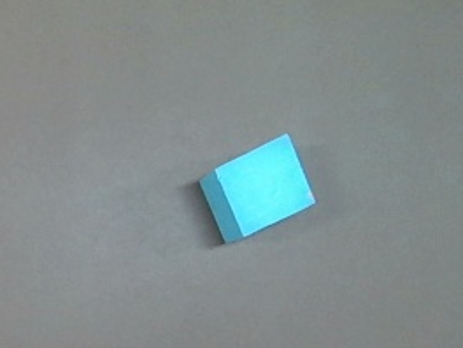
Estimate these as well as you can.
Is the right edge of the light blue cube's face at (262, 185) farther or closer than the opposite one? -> Farther
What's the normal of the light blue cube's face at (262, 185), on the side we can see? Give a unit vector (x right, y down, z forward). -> [0.23, -0.19, -0.96]
